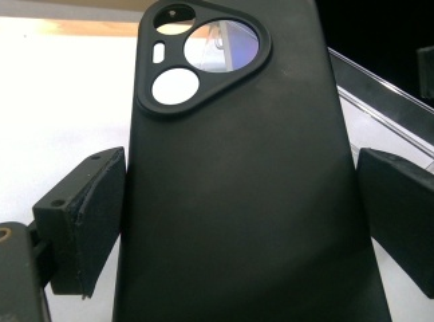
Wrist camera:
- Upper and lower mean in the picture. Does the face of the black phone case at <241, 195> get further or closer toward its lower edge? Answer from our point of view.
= Closer.
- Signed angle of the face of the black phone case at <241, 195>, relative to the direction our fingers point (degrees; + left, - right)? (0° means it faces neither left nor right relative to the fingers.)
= 4
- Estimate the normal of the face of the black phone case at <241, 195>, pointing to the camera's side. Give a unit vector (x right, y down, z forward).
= x=-0.03, y=-0.33, z=-0.94
